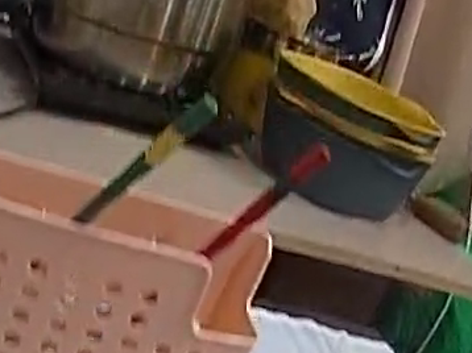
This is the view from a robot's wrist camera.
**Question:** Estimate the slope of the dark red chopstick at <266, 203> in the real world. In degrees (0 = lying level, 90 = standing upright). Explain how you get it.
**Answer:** Ends: left <202, 256>; right <329, 149>
Axis, right to left (right, down, forward): (-0.76, 0.65, 0.10)
Up: (0.37, -0.88, -0.29)
Result: 62 degrees

